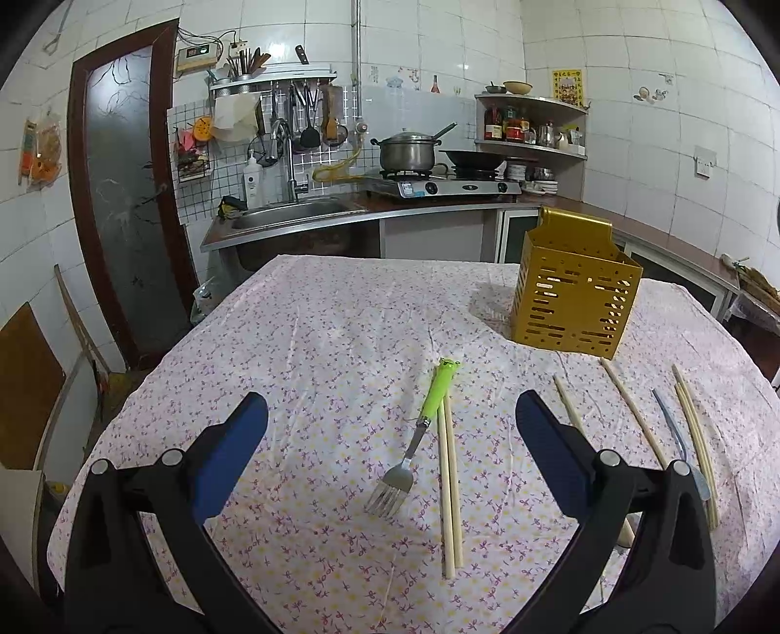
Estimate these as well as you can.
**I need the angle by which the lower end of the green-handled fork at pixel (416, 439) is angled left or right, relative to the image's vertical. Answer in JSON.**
{"direction": "left", "degrees": 24}

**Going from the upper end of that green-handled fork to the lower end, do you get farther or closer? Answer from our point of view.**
closer

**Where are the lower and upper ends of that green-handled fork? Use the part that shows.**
(379, 517) and (450, 358)

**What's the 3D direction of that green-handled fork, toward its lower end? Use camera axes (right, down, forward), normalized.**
x=-0.40, y=0.56, z=-0.72

